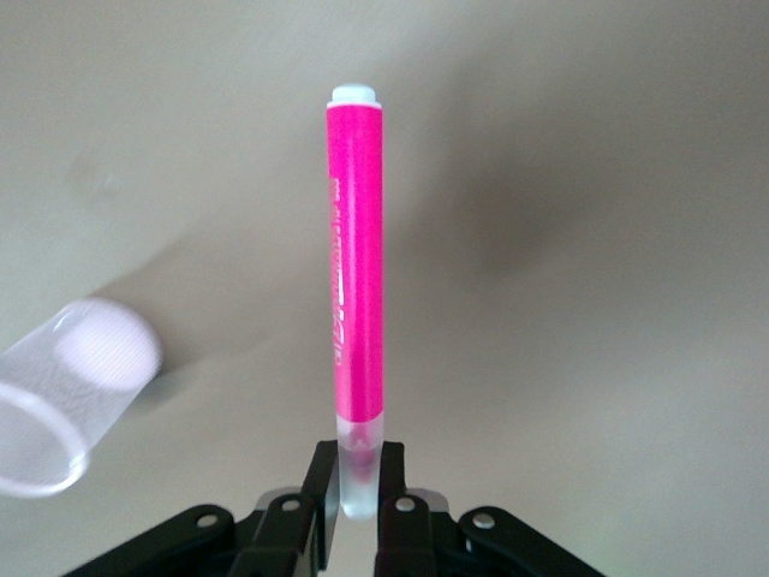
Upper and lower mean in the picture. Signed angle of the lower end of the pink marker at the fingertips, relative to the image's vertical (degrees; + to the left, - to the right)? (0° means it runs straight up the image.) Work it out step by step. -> Ends: lower x=361, y=518; upper x=354, y=84
Result: -1
